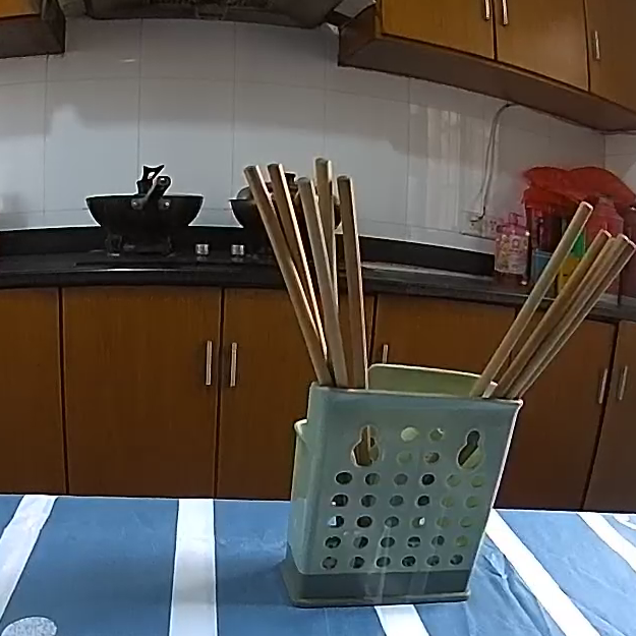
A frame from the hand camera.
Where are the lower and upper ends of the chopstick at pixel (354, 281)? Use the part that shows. (361, 388) and (344, 175)
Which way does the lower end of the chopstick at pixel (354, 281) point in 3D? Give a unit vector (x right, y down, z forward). (0.08, 0.86, 0.50)
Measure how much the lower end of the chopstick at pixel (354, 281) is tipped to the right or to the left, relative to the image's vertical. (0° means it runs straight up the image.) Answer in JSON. {"direction": "right", "degrees": 5}
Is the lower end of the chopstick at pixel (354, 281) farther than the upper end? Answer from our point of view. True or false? True
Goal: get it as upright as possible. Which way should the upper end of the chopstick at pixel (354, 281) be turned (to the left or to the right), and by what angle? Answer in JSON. {"turn": "right", "degrees": 9}
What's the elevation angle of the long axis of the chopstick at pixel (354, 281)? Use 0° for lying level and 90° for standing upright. 65 deg
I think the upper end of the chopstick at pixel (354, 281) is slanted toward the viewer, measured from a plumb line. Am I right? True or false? True
